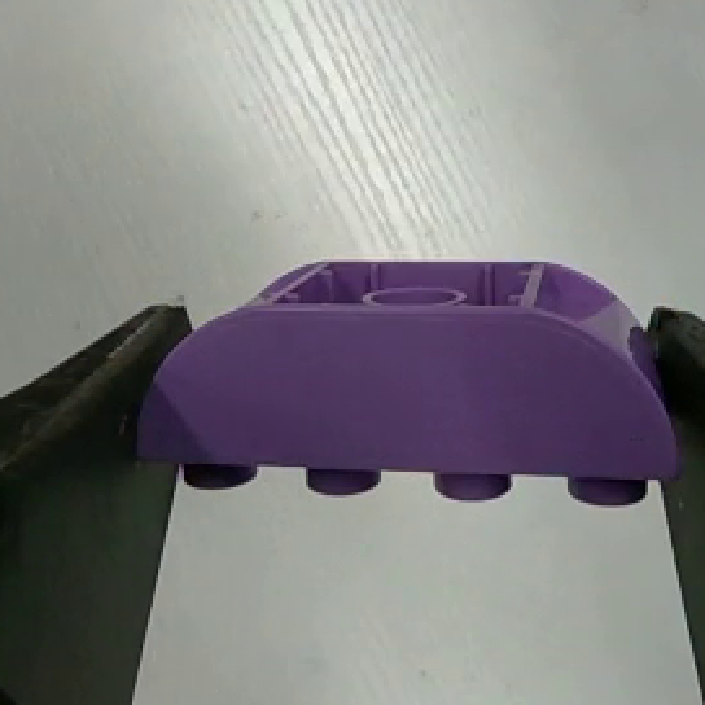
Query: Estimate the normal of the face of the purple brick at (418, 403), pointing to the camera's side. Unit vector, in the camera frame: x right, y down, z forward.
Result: [-0.22, 0.29, -0.93]
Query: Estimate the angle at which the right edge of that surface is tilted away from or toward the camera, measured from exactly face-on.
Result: toward by 9 deg
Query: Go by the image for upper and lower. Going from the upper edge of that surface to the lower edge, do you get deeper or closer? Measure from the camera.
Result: deeper
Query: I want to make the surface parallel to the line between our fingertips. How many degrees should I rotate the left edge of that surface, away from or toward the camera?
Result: turn it toward the camera by 8 deg
